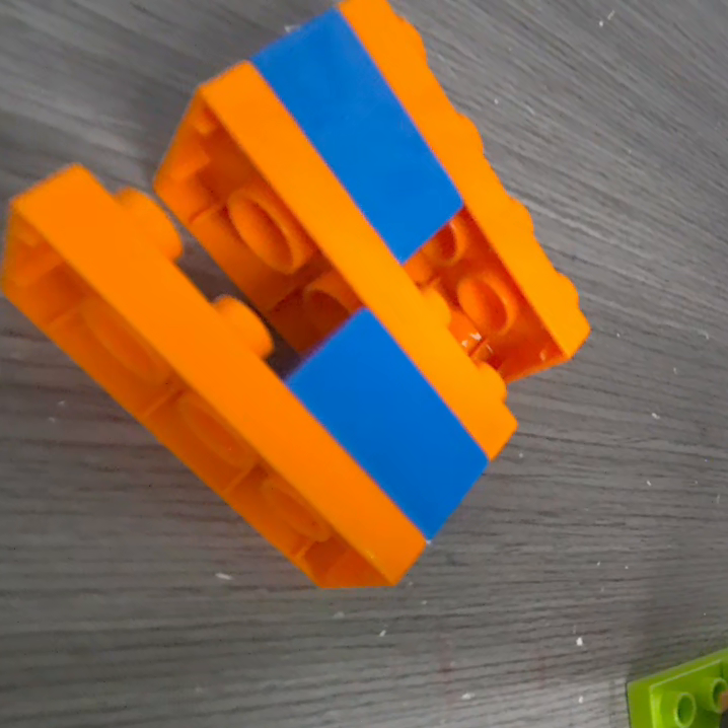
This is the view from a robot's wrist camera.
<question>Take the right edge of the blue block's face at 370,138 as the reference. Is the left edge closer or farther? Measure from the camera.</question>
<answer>Closer.</answer>
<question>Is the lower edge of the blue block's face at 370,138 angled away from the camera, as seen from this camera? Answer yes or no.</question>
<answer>No.</answer>
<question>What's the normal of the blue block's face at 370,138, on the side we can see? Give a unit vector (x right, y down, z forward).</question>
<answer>(0.42, -0.25, -0.87)</answer>
